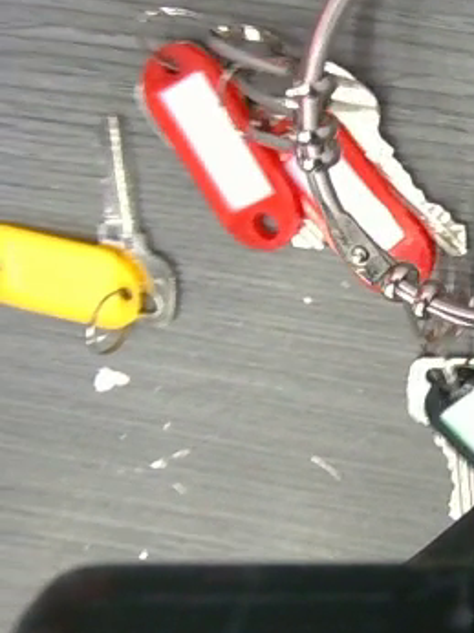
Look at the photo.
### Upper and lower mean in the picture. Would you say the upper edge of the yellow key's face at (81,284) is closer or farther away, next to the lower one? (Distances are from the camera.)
Closer.

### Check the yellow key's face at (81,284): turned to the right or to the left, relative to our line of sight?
Left.

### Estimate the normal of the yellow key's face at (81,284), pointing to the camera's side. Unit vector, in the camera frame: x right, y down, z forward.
[-0.49, 0.34, -0.80]

